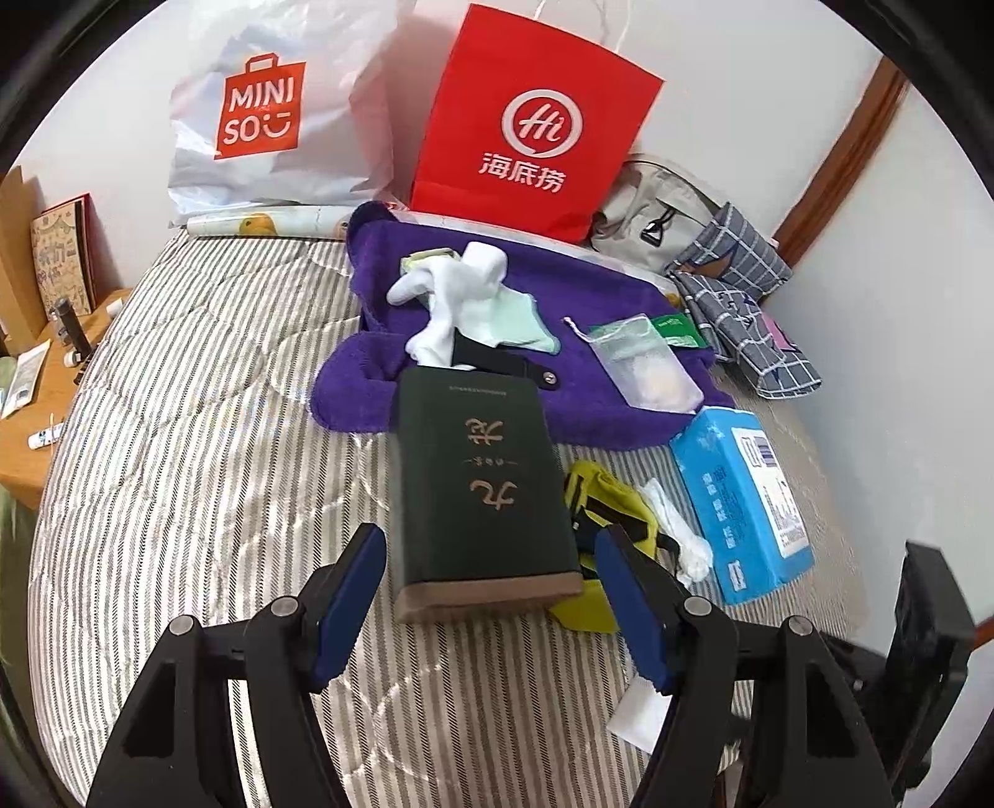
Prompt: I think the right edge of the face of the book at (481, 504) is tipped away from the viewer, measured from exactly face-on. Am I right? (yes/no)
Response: Yes

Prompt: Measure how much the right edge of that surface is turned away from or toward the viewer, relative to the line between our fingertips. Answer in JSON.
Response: {"direction": "away", "degrees": 16}

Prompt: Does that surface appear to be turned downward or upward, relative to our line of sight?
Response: Up

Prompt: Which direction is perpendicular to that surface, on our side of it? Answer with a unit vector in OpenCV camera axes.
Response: (0.31, -0.60, -0.74)

